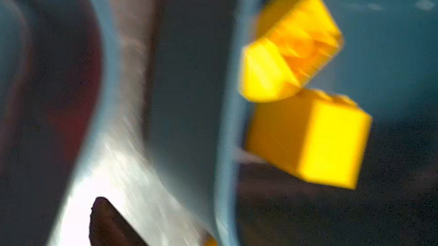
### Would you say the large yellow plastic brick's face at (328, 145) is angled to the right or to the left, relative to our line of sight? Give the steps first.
Normal (right, down, forward): x=0.66, y=0.27, z=-0.70
Result: To the right

